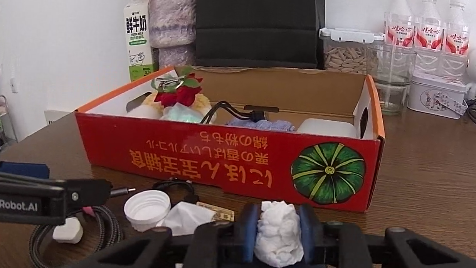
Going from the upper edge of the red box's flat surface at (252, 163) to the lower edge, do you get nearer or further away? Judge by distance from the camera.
further away
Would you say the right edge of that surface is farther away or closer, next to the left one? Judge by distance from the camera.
closer
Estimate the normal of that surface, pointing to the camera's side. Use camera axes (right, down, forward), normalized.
[-0.35, 0.45, -0.82]
